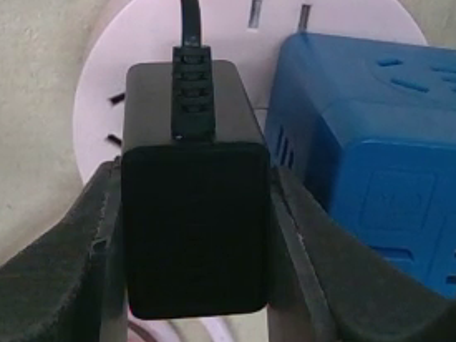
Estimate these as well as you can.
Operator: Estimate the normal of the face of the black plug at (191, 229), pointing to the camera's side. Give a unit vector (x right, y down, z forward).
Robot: [0.06, 0.32, -0.95]
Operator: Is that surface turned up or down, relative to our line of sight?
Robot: Down.
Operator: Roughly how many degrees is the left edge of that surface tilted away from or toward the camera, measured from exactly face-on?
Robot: Toward by 1°.
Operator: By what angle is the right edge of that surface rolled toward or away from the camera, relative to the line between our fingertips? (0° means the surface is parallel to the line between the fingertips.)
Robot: Away by 2°.
